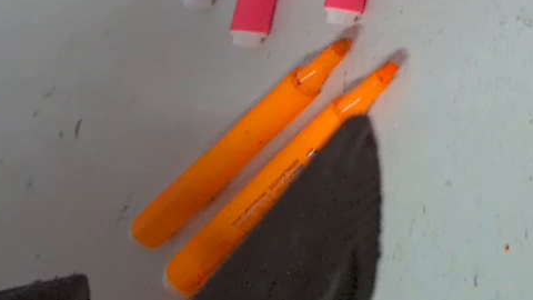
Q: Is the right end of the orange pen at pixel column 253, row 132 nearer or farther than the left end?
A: nearer
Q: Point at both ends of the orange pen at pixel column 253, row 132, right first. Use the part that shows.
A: column 351, row 40 and column 137, row 242
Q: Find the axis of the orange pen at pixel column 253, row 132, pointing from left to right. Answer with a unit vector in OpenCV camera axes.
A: (0.60, -0.50, -0.62)
